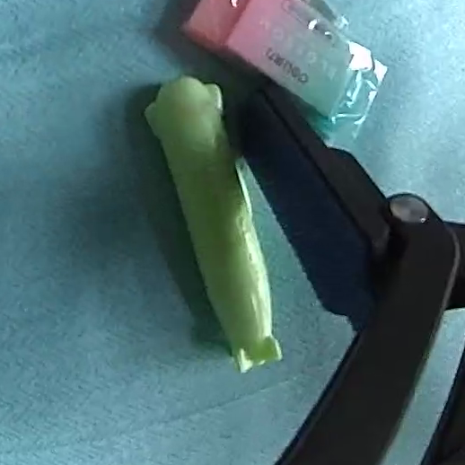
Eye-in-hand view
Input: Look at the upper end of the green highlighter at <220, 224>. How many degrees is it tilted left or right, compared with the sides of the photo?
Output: Left by 16 degrees
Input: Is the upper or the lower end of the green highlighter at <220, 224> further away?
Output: Lower
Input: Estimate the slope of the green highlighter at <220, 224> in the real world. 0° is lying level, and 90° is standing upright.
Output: 2 degrees
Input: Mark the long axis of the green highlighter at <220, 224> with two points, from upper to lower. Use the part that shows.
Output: <177, 79> and <257, 367>
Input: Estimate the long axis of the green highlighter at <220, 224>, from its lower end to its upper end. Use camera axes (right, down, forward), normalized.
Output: (-0.28, -0.92, -0.27)
